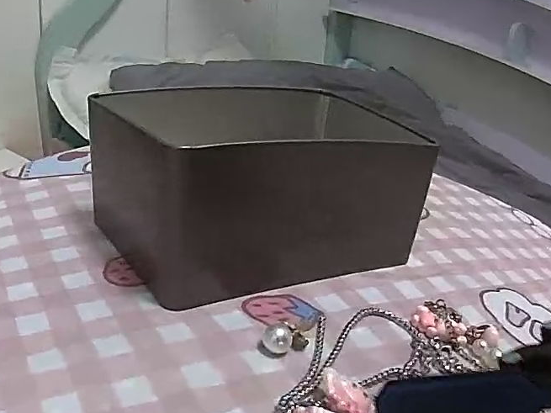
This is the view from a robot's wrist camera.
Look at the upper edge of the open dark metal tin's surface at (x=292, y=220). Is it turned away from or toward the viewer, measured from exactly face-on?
toward the viewer
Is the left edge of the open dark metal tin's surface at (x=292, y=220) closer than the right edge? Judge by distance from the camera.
yes
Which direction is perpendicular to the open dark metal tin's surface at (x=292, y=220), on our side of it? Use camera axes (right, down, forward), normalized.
[0.56, 0.41, -0.72]
